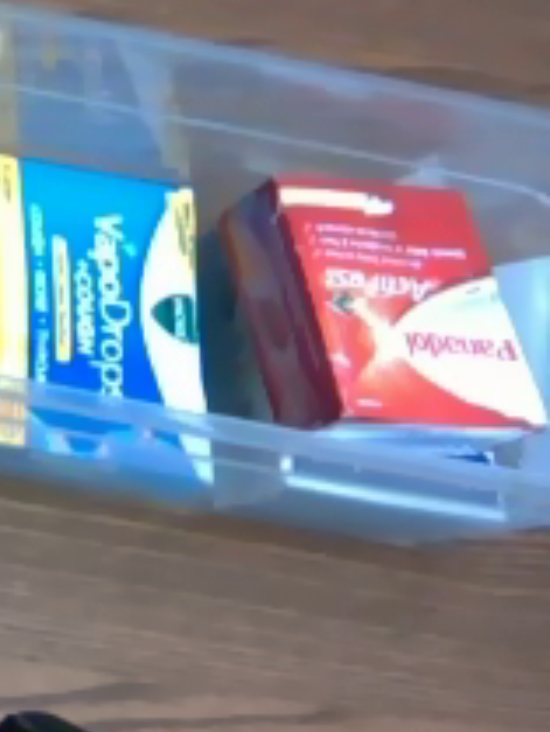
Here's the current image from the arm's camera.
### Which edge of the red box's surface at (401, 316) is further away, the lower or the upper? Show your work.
Normal (right, down, forward): [0.65, -0.36, -0.67]
Result: Upper

